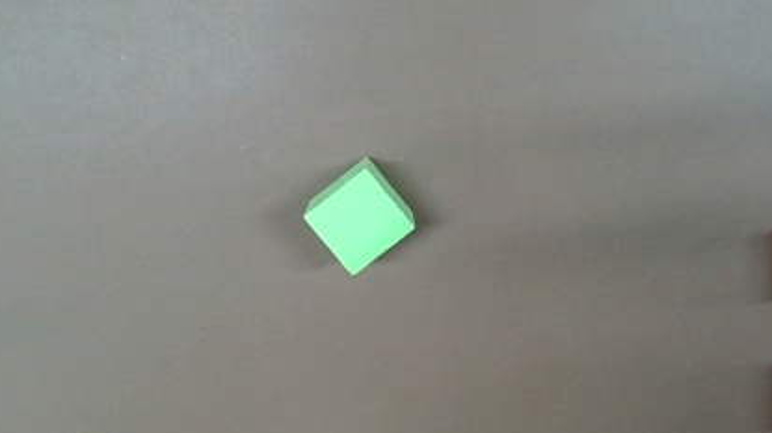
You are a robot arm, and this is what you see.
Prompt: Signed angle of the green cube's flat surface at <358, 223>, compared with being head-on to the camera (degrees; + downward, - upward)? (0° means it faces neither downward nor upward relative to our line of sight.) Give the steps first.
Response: Normal (right, down, forward): (-0.01, 0.19, -0.98)
Result: 11

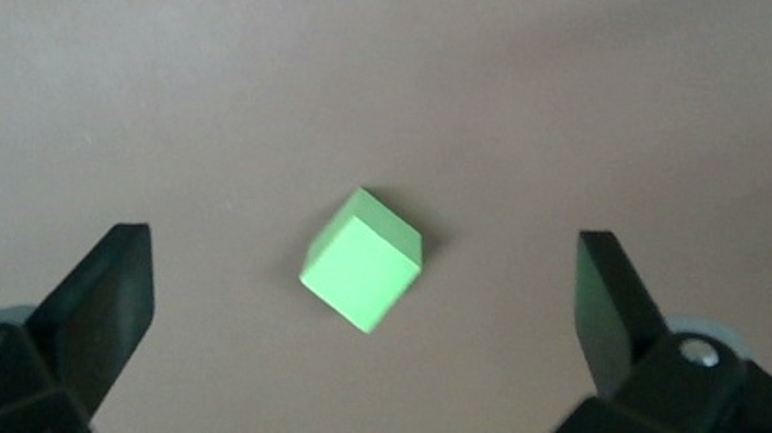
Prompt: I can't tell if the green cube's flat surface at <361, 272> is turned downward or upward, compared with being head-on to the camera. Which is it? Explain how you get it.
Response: Normal (right, down, forward): (-0.05, 0.33, -0.94)
Result: downward

